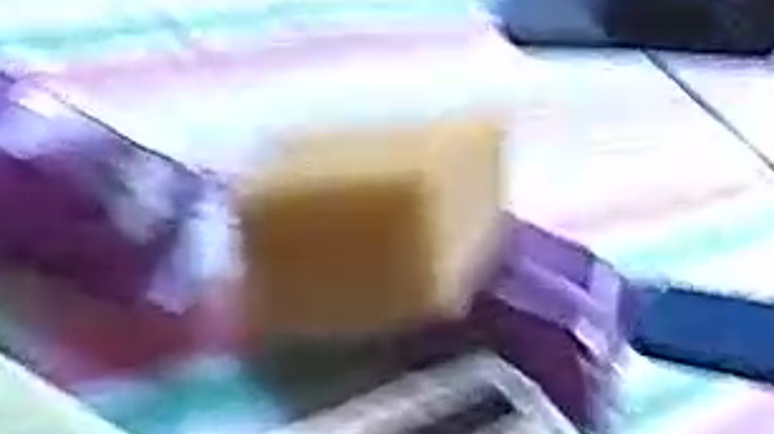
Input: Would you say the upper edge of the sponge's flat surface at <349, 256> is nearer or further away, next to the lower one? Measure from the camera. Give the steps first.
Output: Normal (right, down, forward): (-0.27, 0.15, -0.95)
Result: nearer
